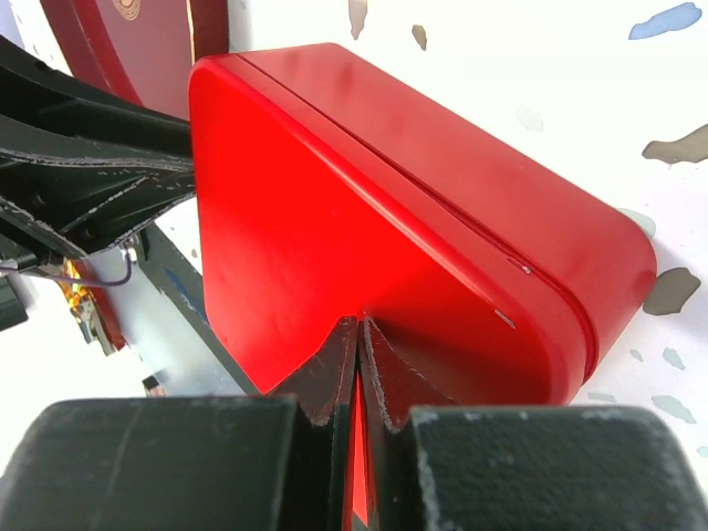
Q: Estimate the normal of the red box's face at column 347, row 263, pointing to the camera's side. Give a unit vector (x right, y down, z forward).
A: [-0.75, 0.35, -0.57]
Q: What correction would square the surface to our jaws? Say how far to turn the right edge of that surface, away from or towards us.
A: Turn it 47 degrees away from us
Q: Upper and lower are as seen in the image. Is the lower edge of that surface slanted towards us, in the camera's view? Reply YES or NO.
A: NO
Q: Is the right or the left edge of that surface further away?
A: The left edge
